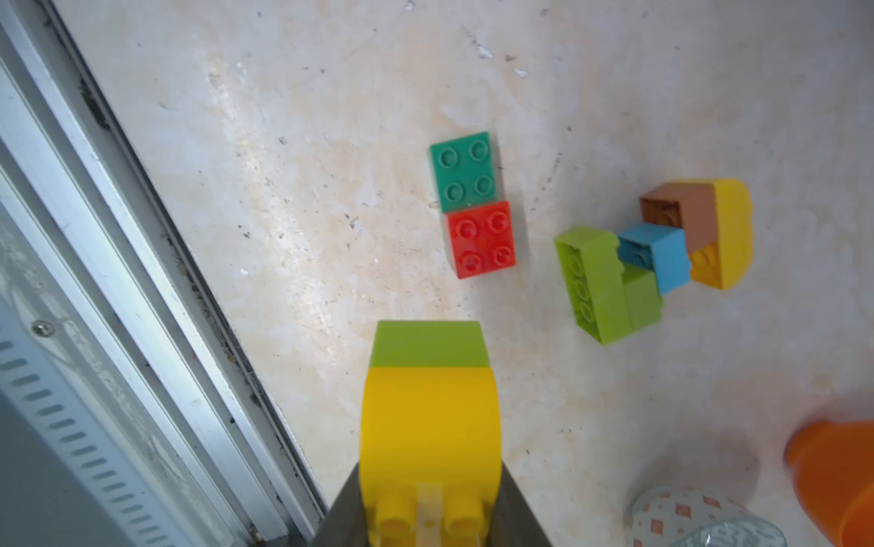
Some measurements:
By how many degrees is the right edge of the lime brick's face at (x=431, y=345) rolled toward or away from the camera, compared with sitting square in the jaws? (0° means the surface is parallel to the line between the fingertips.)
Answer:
away by 1 degree
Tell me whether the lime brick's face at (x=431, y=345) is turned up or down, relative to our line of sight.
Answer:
up
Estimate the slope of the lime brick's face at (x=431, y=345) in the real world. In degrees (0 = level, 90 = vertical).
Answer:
76 degrees
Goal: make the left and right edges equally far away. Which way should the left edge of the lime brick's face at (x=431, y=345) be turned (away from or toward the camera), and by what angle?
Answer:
turn it away from the camera by 1 degree
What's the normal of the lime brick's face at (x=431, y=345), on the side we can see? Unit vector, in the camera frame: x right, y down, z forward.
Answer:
(0.03, -0.87, -0.50)
